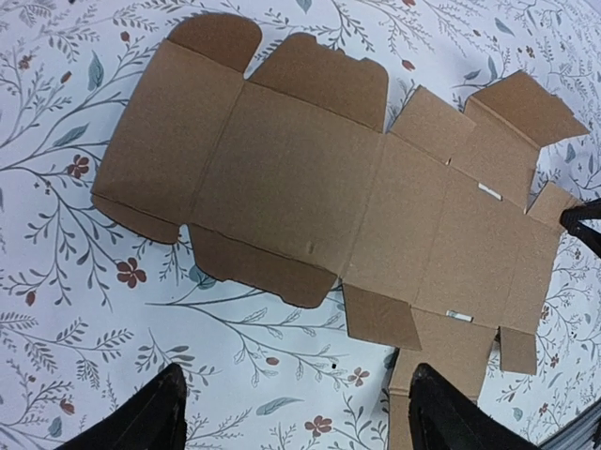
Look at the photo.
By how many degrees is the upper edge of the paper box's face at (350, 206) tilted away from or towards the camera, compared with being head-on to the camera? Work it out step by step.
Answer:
Normal (right, down, forward): x=0.25, y=-0.01, z=-0.97
Result: 4 deg away from the camera
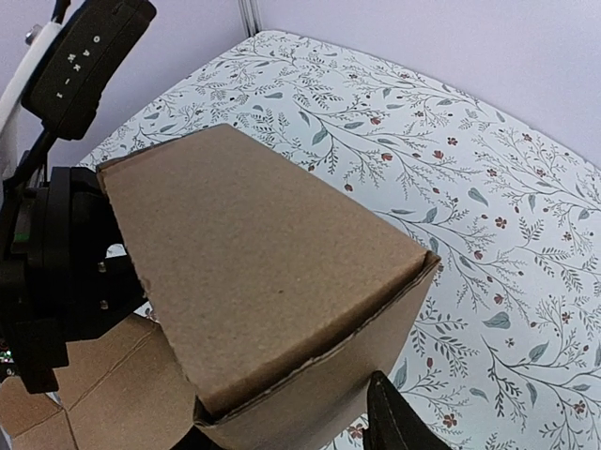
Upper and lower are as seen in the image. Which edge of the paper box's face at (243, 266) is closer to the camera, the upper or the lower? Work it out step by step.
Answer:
Normal (right, down, forward): x=0.04, y=-0.79, z=-0.62
Result: the lower edge
